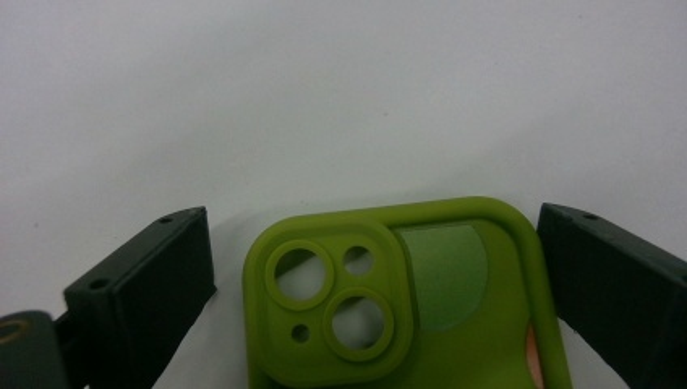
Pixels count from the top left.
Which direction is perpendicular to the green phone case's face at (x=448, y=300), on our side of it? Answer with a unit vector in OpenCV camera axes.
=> (0.01, -0.17, -0.99)
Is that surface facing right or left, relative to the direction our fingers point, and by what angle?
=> Right by 1°.
